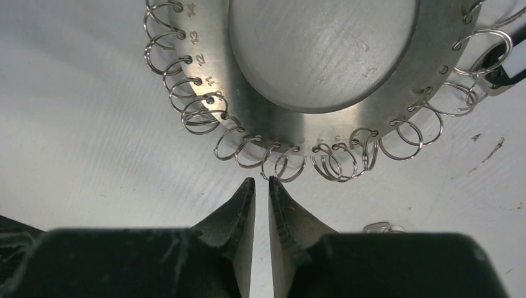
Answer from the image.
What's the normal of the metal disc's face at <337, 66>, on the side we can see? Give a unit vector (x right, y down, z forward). (-0.04, 0.50, -0.86)
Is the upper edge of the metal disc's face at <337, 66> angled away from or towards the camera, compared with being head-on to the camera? towards
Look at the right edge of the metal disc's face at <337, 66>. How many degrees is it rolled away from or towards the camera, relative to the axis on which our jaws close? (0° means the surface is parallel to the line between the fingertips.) towards by 3 deg
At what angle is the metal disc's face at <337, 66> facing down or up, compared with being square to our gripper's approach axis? up by 21 deg
